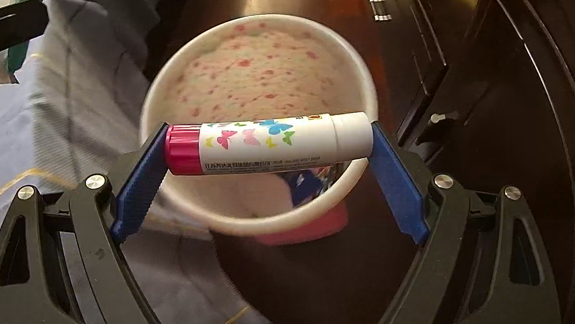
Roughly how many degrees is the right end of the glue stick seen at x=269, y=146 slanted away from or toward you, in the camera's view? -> 2 degrees away
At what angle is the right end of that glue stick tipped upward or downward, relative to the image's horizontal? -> 5 degrees up
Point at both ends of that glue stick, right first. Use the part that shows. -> x=375, y=132 and x=163, y=150
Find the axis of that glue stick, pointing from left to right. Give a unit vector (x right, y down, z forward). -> x=0.99, y=-0.10, z=0.08
